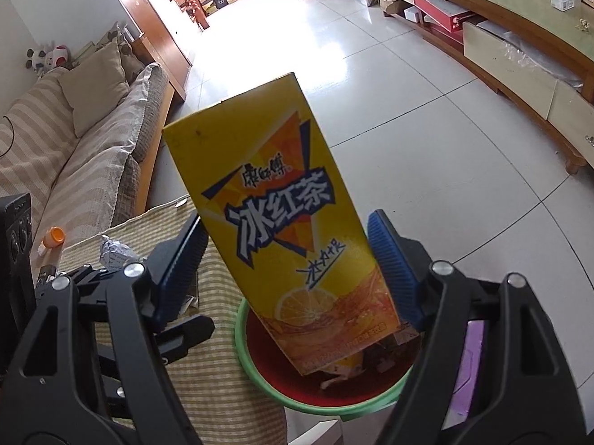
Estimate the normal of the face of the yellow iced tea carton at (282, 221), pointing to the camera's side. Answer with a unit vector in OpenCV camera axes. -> [0.17, 0.29, -0.94]
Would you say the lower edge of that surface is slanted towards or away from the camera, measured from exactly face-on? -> Away.
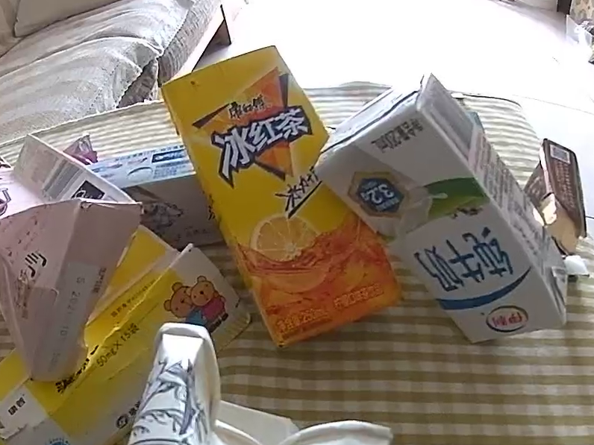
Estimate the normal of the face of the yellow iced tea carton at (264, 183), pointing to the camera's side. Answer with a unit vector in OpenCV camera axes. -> [0.02, -0.22, -0.97]
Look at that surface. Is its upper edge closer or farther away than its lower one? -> Farther away.
